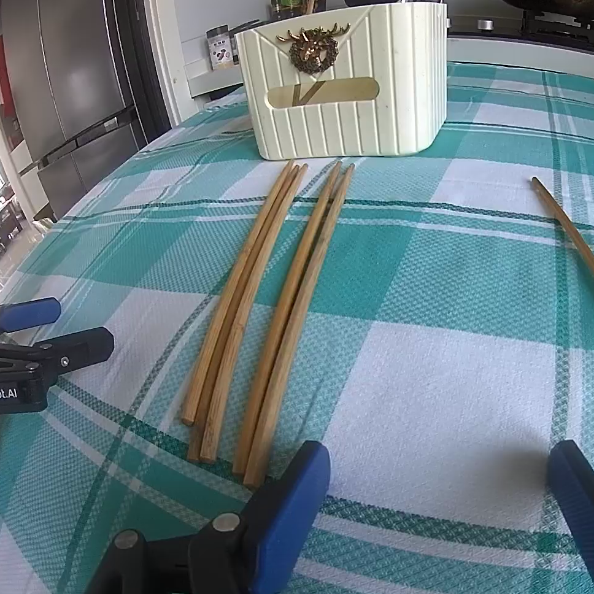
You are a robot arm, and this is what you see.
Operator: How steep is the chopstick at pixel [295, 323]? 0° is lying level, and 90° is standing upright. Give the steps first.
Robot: Ends: lower [254, 487]; upper [354, 165]
Axis, upper to lower (right, down, forward): [-0.24, 0.70, -0.67]
Up: [-0.28, -0.71, -0.64]
Result: 0°.
